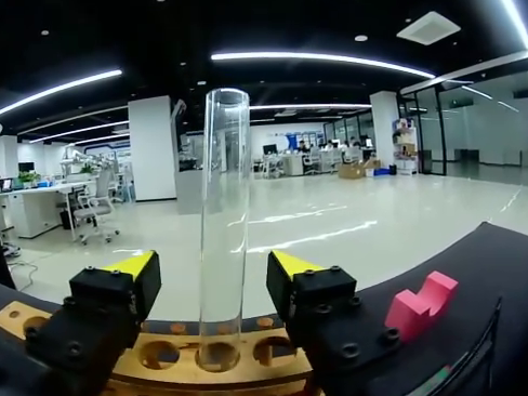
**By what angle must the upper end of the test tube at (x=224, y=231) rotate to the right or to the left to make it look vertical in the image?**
Turn it to the left by 2 degrees

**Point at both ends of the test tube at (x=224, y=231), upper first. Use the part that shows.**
(x=227, y=88) and (x=219, y=371)

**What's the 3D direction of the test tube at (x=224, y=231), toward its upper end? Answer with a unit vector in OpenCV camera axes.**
(0.02, -1.00, -0.03)

